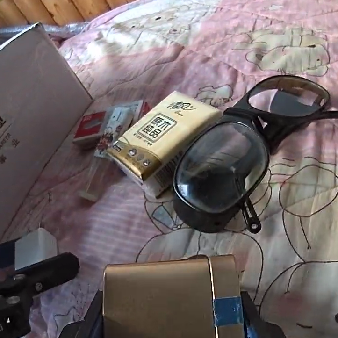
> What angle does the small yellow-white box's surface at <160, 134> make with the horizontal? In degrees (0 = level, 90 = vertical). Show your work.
Normal (right, down, forward): (-0.35, -0.60, -0.71)
Up: (-0.37, -0.63, -0.68)
Result: 3 degrees
